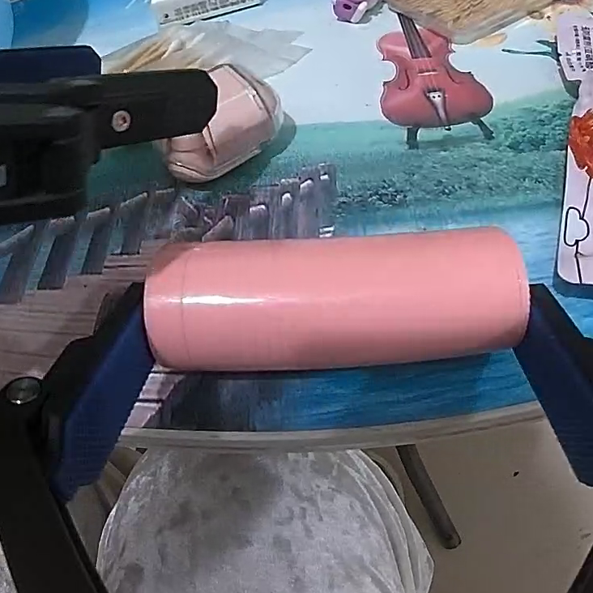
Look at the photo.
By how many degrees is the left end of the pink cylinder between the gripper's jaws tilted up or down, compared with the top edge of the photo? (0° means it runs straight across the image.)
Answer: 5 deg down
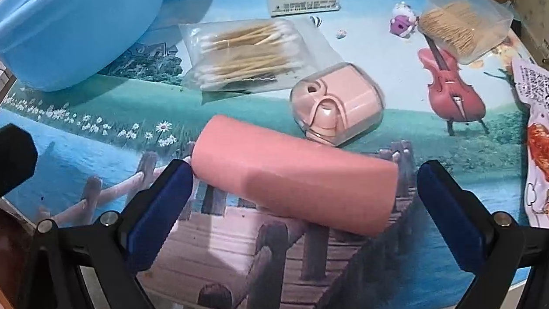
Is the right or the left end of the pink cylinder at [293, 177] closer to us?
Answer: right
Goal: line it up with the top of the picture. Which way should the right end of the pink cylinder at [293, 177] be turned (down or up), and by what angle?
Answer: turn it 19 deg up
